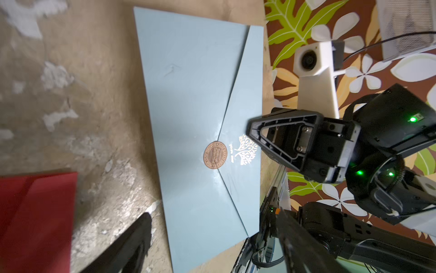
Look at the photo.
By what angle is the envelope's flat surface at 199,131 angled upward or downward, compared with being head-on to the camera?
Downward by 11°.
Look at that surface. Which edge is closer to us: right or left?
The left edge.
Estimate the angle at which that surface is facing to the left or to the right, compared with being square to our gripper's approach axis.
To the right by 28°.
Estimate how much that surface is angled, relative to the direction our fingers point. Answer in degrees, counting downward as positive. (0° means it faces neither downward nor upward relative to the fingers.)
-14
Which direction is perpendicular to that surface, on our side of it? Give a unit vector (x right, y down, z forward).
(0.47, 0.21, -0.86)
